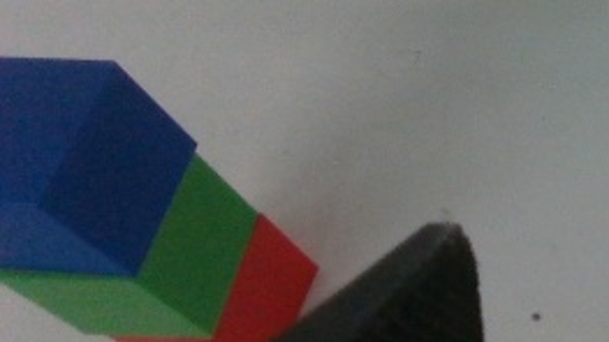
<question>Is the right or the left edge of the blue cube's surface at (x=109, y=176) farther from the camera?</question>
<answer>right</answer>
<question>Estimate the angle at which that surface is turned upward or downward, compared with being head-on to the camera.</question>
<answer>1 deg down</answer>
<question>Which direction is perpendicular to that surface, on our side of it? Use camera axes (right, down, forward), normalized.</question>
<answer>(0.80, 0.01, -0.60)</answer>
